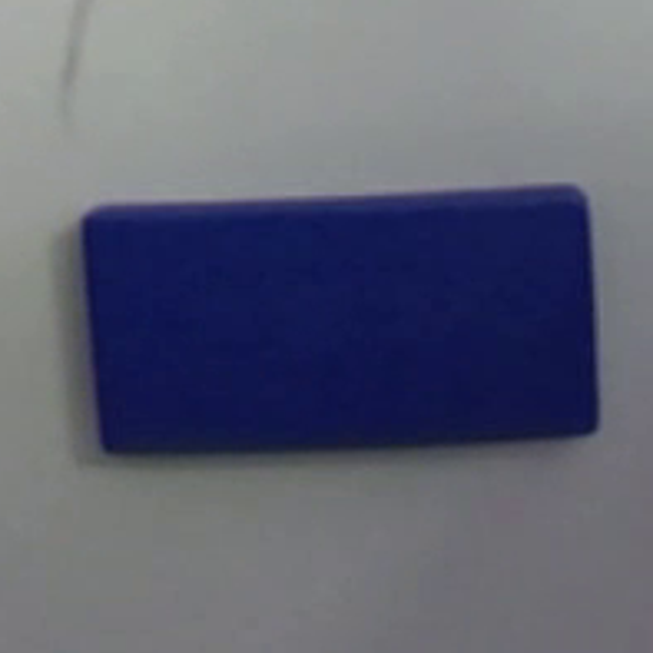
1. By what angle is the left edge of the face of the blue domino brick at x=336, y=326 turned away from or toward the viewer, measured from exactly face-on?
away by 1°
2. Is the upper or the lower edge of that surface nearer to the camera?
upper
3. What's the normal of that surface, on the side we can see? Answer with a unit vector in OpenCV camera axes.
x=-0.02, y=0.25, z=-0.97
